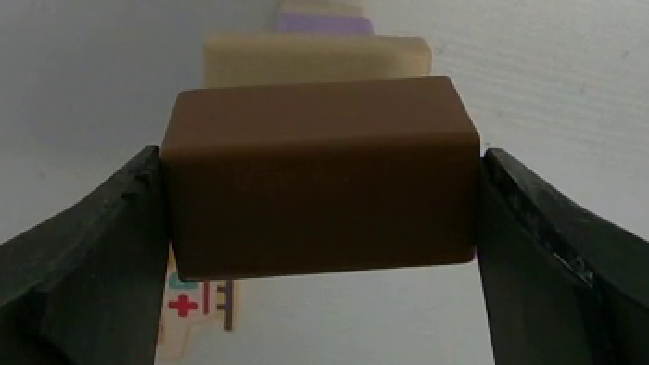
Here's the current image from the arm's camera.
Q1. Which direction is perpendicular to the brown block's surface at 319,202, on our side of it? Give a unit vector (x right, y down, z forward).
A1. [0.01, 0.51, -0.86]

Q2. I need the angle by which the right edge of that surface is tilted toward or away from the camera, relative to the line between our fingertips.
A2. 1 degree away from the camera

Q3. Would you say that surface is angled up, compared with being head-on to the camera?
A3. no

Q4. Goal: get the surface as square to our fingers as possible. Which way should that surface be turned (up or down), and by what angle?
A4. turn it 28 degrees down

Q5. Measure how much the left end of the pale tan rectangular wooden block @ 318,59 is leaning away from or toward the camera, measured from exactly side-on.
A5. 2 degrees toward the camera

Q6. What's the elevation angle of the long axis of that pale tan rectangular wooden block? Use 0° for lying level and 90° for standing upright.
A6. 2 degrees

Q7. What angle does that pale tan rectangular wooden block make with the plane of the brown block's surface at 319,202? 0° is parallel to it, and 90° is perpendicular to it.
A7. 2 degrees

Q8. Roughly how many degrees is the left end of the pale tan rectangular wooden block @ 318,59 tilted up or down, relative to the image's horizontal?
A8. 2 degrees down

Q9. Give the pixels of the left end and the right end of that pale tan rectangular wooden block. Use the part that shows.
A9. 204,62 and 431,55

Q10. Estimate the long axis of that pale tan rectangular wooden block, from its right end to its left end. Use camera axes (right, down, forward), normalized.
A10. [-1.00, 0.04, -0.03]

